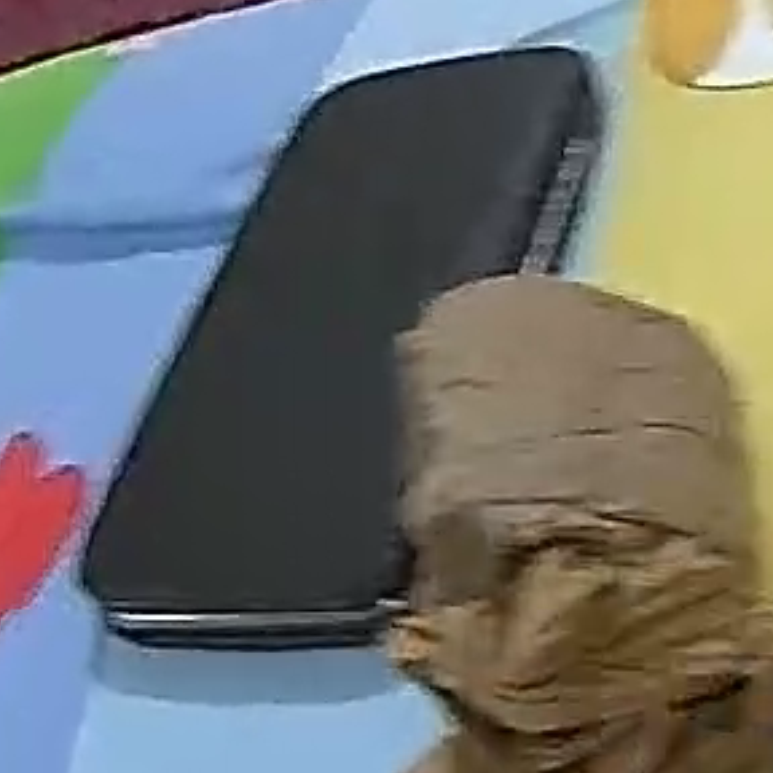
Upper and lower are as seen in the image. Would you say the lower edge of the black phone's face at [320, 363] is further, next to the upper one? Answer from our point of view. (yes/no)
No.

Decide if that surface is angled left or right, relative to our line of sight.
Left.

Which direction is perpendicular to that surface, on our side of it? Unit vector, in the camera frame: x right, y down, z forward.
(-0.41, -0.68, -0.61)

